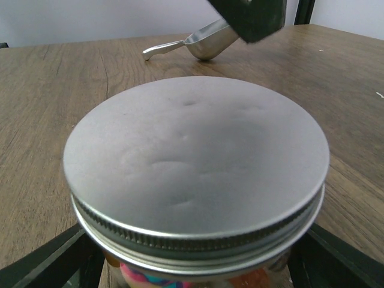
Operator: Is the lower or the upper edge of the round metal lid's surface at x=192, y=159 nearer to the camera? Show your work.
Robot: Normal (right, down, forward): (-0.02, -0.75, -0.67)
Result: Lower
